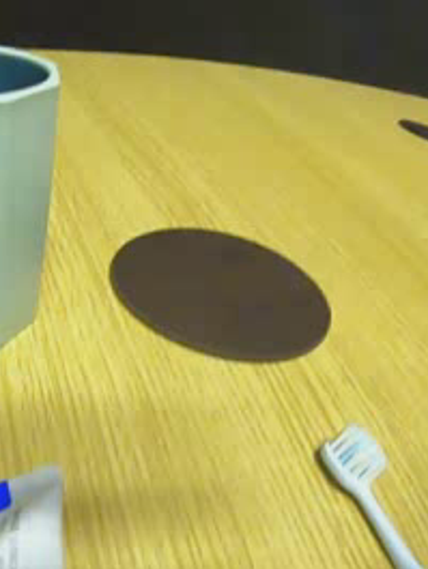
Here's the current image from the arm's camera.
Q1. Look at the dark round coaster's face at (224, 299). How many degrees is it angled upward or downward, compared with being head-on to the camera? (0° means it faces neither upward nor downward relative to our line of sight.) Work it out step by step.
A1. Normal (right, down, forward): x=0.26, y=-0.79, z=-0.56
Result: upward by 54°

